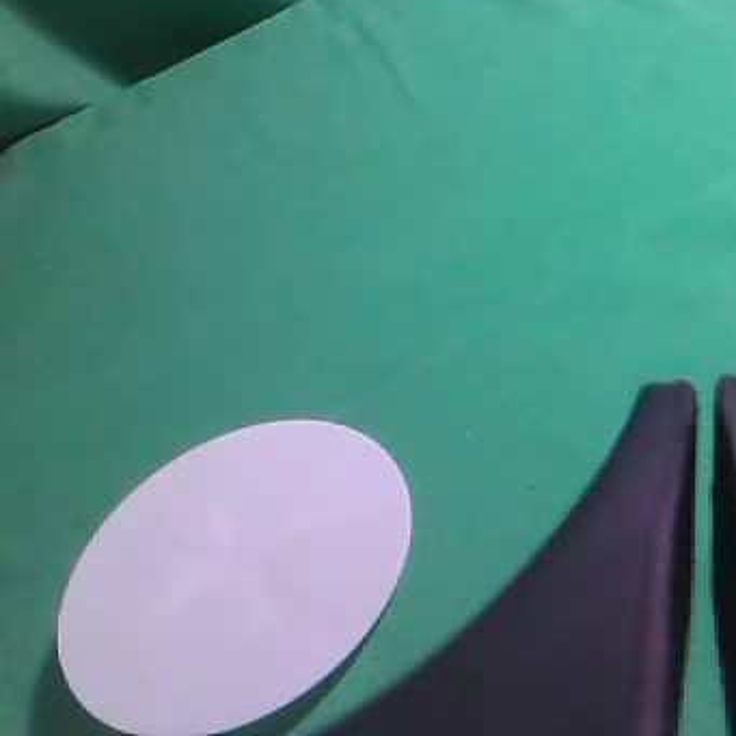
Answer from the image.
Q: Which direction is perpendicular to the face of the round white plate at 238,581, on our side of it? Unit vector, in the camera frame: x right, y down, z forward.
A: (-0.34, -0.63, -0.70)
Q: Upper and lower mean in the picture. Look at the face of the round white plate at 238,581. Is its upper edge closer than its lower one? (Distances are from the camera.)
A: No.
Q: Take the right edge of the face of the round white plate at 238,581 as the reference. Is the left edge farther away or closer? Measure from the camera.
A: Farther away.
